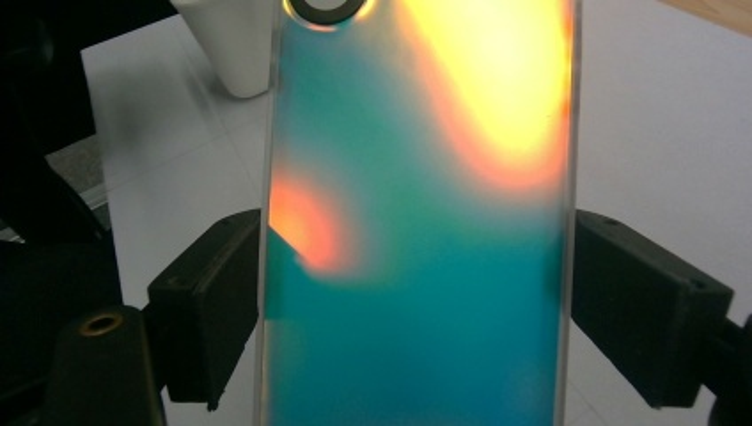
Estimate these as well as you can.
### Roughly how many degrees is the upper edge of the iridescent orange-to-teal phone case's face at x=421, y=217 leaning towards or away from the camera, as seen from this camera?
1 deg towards

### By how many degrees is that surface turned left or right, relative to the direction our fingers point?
2 deg left

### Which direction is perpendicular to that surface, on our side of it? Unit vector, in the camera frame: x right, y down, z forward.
[-0.03, 0.01, -1.00]

